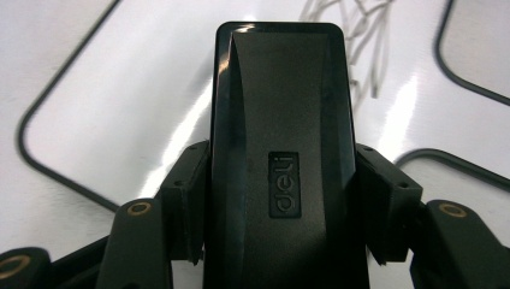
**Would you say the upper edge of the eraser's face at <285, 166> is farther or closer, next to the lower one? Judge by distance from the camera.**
Farther.

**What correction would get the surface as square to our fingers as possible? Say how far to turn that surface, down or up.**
Turn it down by 32 degrees.

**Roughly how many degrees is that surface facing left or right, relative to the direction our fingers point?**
Right by 2 degrees.

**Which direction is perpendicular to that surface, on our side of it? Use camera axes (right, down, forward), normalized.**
(0.03, -0.26, -0.97)

